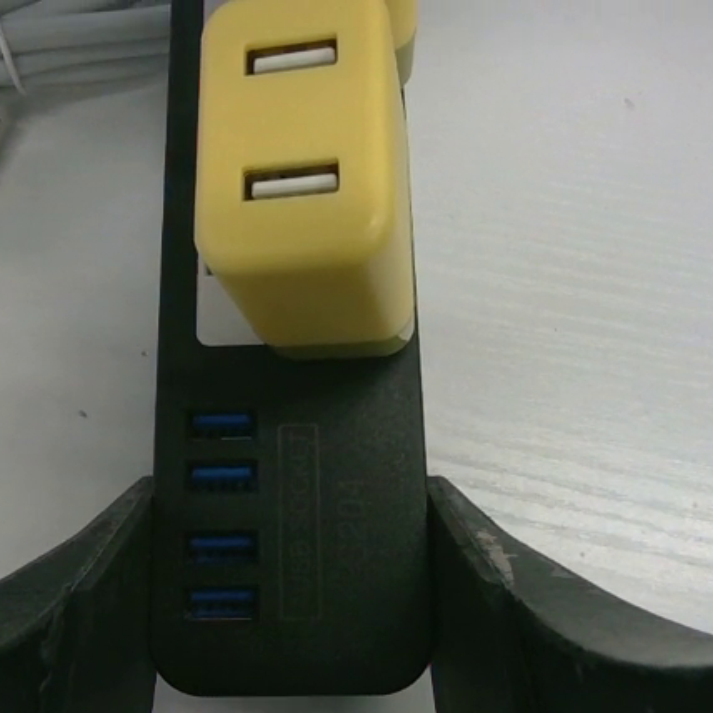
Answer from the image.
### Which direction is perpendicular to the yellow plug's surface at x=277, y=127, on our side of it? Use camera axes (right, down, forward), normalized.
(-0.06, -0.27, -0.96)

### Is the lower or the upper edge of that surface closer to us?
lower

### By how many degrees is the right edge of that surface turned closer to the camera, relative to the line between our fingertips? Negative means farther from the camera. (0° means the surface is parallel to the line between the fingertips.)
7

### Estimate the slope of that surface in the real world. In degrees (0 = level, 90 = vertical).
7 deg

